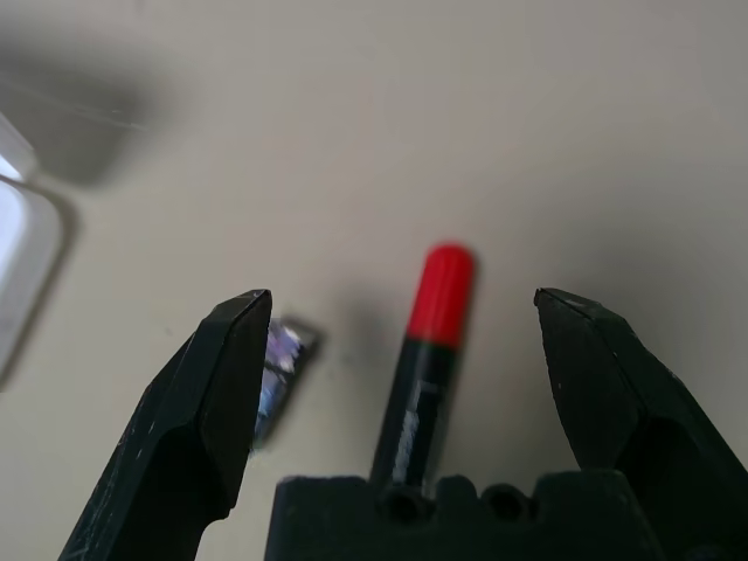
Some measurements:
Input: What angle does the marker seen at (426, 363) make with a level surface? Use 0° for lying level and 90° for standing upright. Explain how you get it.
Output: Ends: upper (455, 244); lower (395, 490)
Axis, lower to upper (right, down, forward): [0.26, -0.94, 0.20]
Up: [-0.13, -0.16, -0.98]
Result: 5 degrees
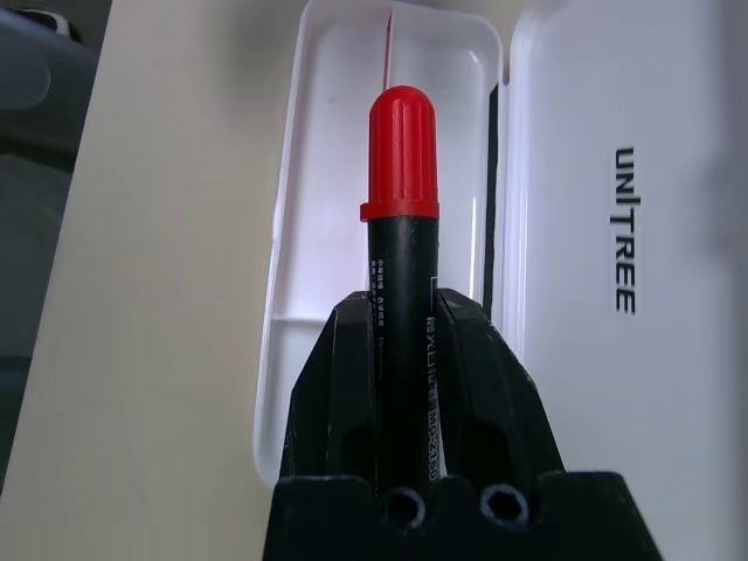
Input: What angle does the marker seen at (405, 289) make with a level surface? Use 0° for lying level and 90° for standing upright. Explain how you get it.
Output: Ends: lower (413, 496); upper (397, 86)
Axis, upper to lower (right, down, forward): [0.03, 1.00, -0.04]
Up: [0.10, -0.15, -0.98]
Result: 6 degrees
